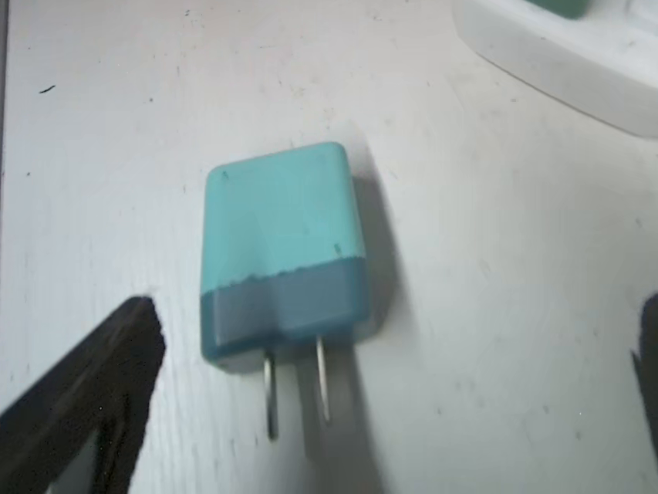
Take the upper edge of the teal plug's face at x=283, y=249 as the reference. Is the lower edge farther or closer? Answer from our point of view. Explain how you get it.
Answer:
Normal (right, down, forward): [-0.14, -0.30, -0.94]
Result: closer
